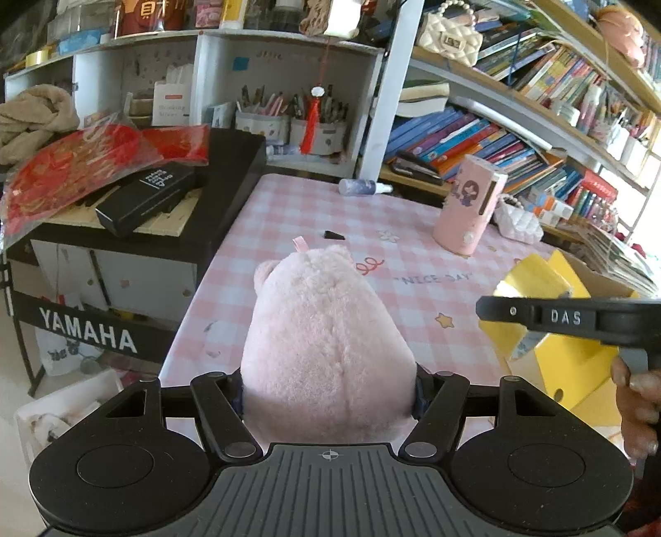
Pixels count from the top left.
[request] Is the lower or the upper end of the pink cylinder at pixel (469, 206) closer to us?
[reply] Upper.
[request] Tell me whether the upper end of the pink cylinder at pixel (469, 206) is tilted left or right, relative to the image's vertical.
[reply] Right.
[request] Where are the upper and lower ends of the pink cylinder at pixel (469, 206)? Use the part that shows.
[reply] (488, 161) and (448, 250)
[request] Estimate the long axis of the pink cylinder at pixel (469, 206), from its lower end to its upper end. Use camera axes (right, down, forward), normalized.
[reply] (0.20, -0.78, -0.60)
